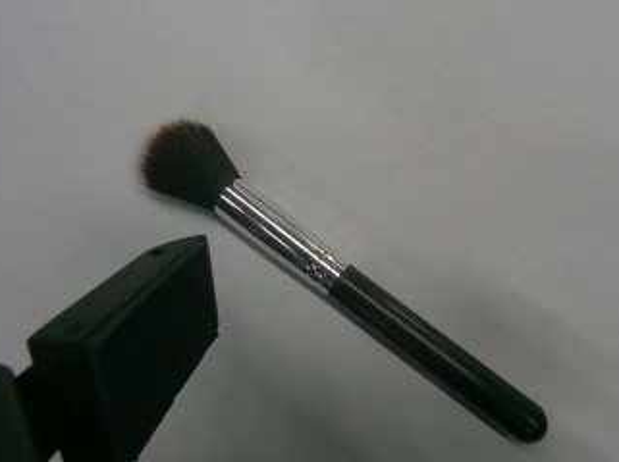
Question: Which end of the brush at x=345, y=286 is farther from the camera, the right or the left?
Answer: left

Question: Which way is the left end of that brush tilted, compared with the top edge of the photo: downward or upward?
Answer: up

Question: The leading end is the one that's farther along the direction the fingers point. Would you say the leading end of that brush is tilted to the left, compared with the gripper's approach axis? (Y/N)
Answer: Y

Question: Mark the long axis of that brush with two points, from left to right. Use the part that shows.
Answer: x=152, y=136 and x=542, y=438

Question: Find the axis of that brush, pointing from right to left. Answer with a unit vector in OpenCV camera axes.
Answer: x=-0.76, y=-0.59, z=0.26

